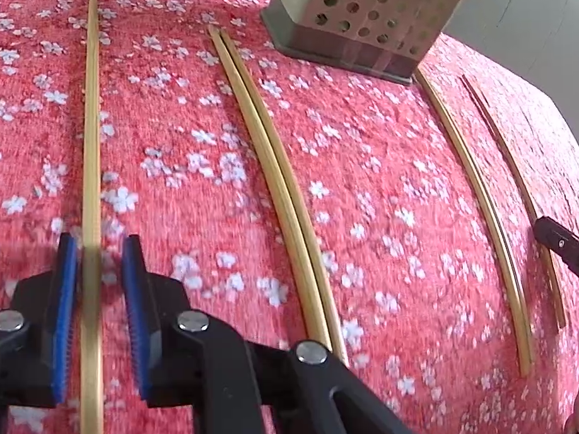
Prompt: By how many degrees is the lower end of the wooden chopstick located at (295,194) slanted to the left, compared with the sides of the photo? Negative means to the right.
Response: -20

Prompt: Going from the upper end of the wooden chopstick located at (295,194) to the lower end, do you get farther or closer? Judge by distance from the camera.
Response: closer

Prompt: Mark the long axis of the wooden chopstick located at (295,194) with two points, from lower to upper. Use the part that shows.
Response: (342,367) and (223,28)

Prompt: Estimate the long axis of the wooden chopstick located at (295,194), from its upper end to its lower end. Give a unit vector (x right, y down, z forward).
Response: [0.31, 0.87, -0.39]

